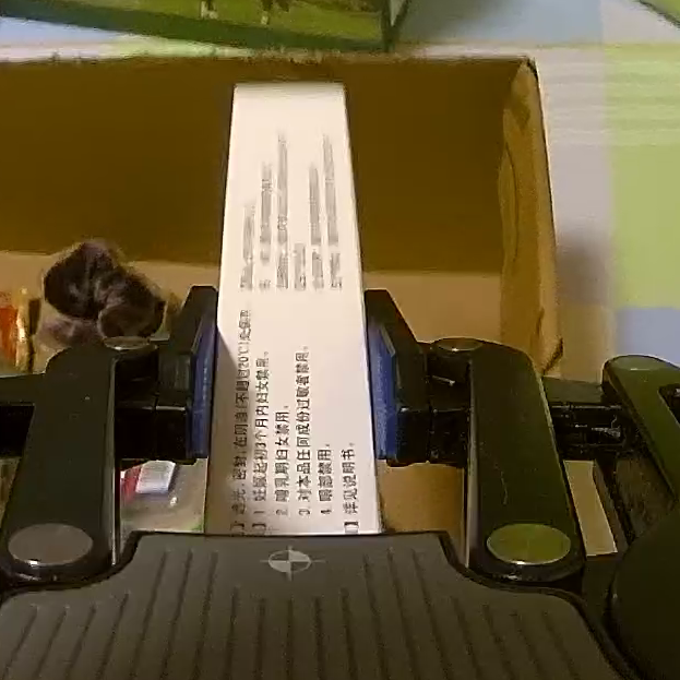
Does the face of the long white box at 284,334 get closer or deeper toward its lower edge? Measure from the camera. Closer.
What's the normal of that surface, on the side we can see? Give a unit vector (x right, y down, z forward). [0.02, -0.58, -0.82]
